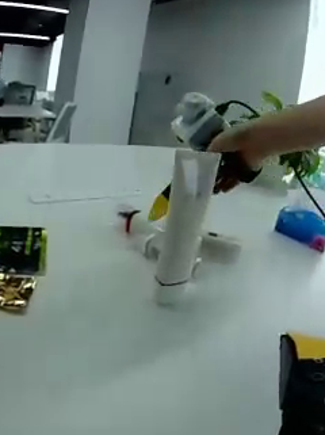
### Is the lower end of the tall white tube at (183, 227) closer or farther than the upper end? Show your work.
Ends: lower (167, 304); upper (196, 149)
Axis, upper to lower (right, down, forward): (-0.14, 0.91, 0.39)
Result: farther

